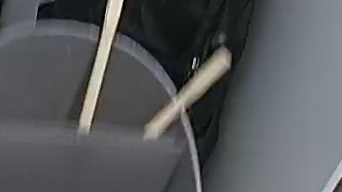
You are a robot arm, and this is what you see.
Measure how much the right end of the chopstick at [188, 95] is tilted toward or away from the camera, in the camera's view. toward the camera by 6°
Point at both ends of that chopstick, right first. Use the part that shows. [231, 53] and [144, 138]
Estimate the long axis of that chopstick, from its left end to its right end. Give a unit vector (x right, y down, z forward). x=0.70, y=-0.70, z=-0.13
